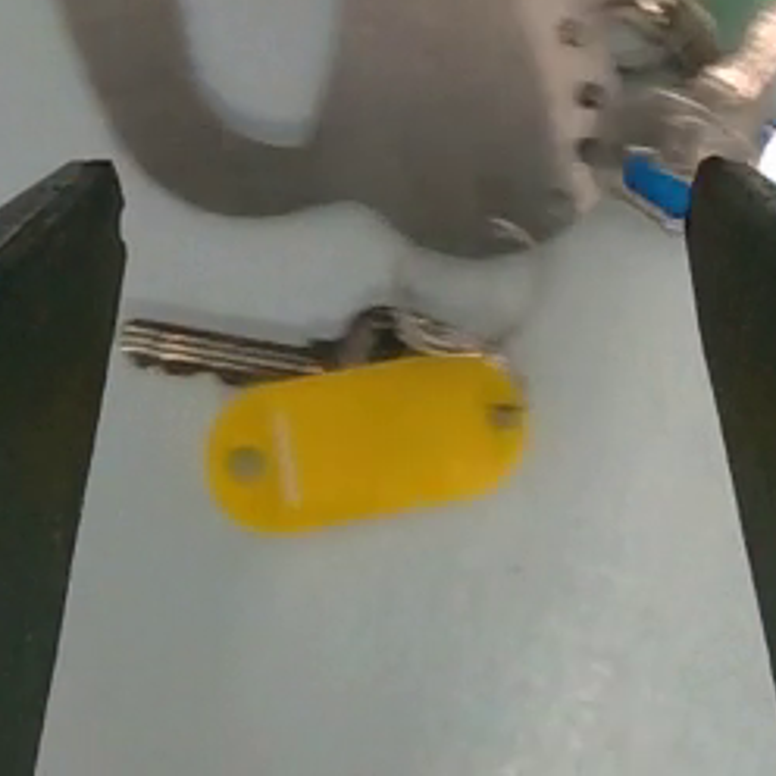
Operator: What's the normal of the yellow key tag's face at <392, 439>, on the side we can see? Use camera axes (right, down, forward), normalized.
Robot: x=0.06, y=0.12, z=-0.99
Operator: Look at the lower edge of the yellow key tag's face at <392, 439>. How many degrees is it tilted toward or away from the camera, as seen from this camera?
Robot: away by 9 degrees
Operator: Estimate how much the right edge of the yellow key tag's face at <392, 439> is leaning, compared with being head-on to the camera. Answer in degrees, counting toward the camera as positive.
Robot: -4
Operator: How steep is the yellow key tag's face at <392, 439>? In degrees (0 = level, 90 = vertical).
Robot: 1 degree
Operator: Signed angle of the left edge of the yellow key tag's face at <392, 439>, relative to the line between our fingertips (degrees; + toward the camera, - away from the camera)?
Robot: 4
